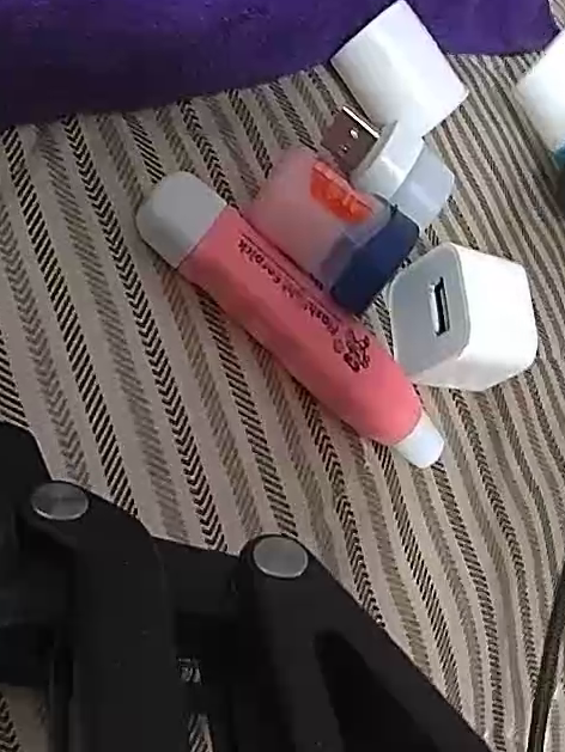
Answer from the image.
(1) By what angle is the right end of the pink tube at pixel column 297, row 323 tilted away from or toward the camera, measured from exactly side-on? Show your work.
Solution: Ends: right column 435, row 459; left column 149, row 192
Axis, left to right (right, down, forward): x=0.72, y=0.64, z=0.27
Result: 15° away from the camera.
